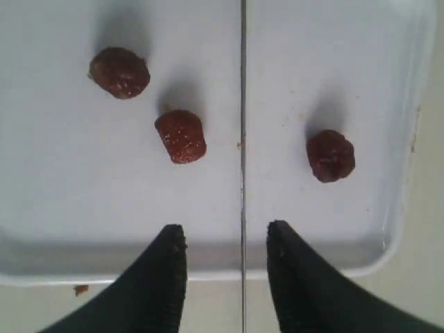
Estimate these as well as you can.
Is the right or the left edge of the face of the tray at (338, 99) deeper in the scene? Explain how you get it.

Normal (right, down, forward): (0.22, 0.17, -0.96)
Result: The right edge

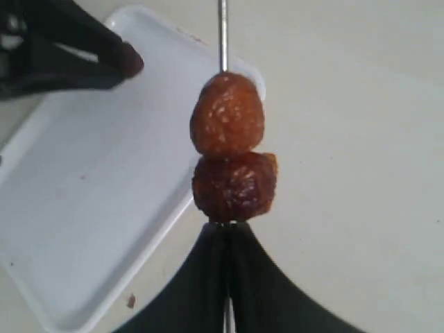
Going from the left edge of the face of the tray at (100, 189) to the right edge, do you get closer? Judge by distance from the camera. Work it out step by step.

Normal (right, down, forward): (-0.31, -0.24, -0.92)
Result: Yes

